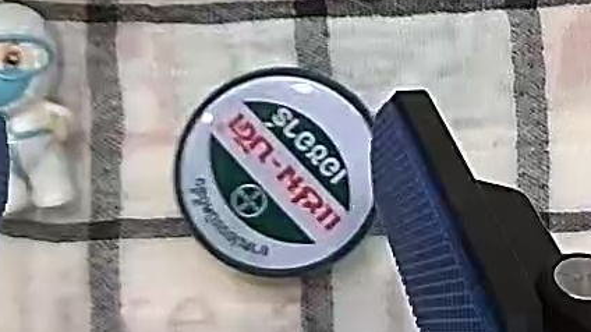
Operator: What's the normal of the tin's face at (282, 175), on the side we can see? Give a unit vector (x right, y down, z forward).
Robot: [-0.01, 0.01, -1.00]
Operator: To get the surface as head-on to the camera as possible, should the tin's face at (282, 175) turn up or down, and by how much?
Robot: Turn it 1° up
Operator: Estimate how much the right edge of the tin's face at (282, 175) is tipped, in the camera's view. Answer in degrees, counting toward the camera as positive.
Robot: 2
